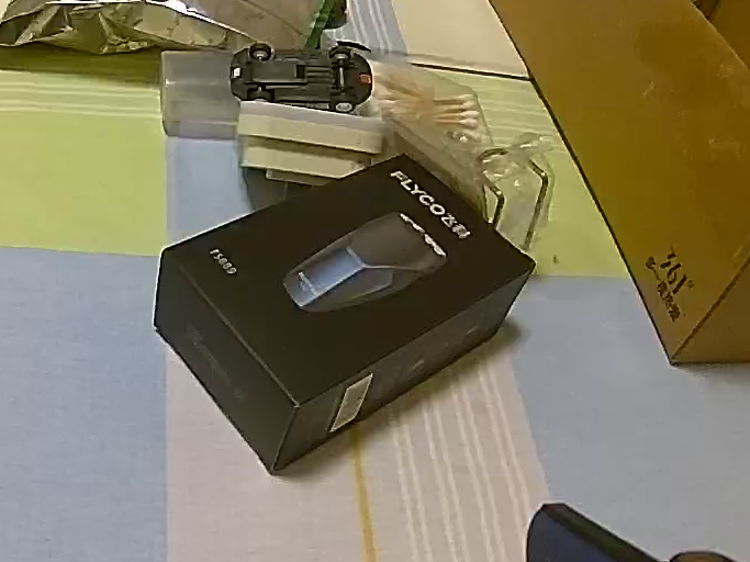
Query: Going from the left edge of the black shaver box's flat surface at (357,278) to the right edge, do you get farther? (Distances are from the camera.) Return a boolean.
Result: True
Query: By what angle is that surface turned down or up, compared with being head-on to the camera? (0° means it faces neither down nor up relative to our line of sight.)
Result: 41 deg up.
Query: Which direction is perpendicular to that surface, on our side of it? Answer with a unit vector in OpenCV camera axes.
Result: x=0.27, y=-0.63, z=-0.73
